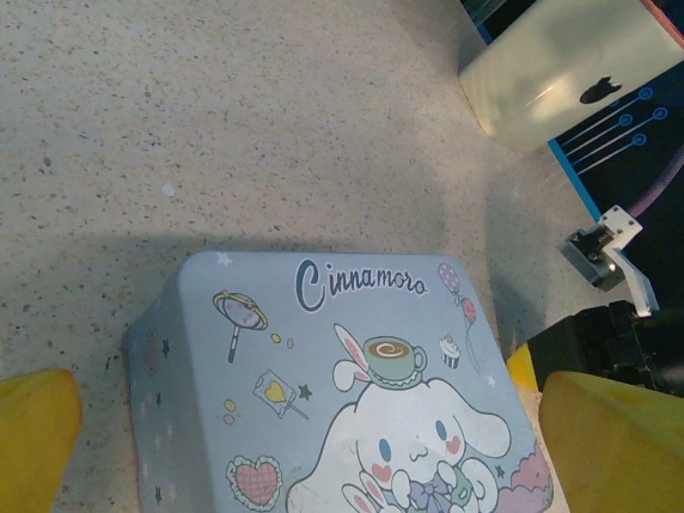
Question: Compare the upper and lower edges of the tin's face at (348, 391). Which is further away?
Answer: Upper.

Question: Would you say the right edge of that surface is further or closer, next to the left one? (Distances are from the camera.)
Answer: Further.

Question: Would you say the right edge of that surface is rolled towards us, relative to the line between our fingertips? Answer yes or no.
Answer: No.

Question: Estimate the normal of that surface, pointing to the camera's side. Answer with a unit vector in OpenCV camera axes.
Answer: x=0.62, y=-0.41, z=-0.67

